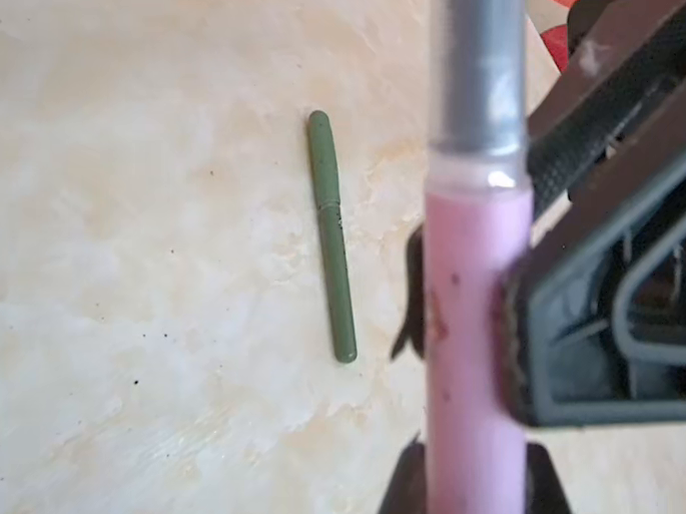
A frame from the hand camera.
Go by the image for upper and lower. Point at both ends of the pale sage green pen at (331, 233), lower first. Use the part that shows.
(346, 363) and (317, 110)
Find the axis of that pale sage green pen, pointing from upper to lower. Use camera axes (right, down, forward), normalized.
[0.14, 0.94, -0.33]
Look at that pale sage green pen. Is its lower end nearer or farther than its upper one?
Nearer.
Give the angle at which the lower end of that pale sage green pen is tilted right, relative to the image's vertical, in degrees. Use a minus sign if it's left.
6
